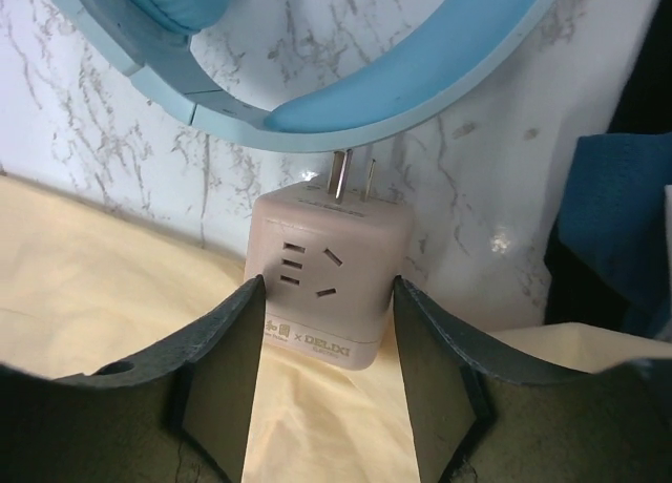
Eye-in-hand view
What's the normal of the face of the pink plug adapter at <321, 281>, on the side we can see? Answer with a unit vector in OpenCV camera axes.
(-0.26, 0.24, -0.94)
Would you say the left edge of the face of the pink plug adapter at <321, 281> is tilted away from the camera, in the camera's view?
yes
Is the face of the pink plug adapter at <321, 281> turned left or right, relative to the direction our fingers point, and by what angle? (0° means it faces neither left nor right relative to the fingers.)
left by 19 degrees
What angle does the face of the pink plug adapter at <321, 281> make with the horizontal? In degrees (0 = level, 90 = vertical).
2 degrees
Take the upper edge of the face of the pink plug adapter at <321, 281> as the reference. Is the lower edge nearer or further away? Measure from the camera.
further away
